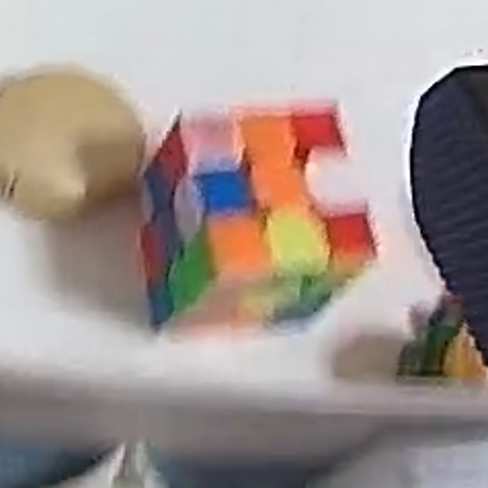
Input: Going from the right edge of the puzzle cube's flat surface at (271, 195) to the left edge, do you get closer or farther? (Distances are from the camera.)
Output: Closer.
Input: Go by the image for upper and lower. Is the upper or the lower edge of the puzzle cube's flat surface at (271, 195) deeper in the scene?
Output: Upper.
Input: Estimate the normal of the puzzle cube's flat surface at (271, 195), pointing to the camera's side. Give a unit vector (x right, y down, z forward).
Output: x=0.34, y=-0.42, z=-0.84
